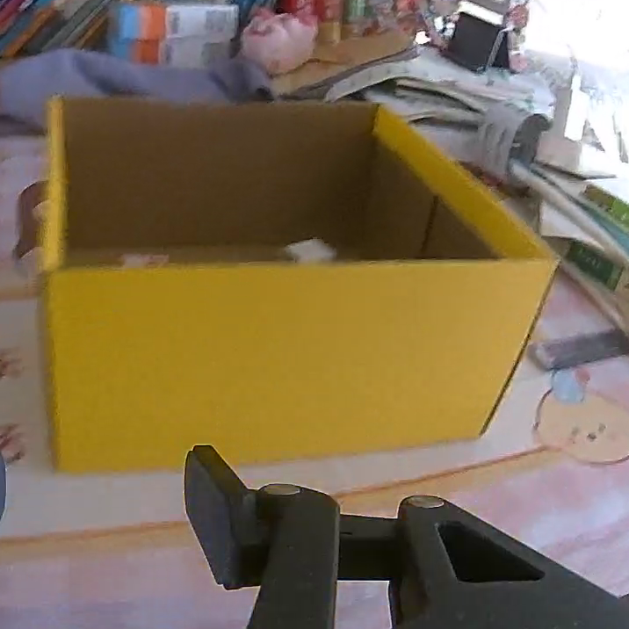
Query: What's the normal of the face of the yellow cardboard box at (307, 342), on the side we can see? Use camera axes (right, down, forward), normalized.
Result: x=0.32, y=0.60, z=-0.73
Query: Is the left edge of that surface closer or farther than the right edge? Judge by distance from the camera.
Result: closer
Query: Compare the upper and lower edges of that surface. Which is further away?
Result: lower
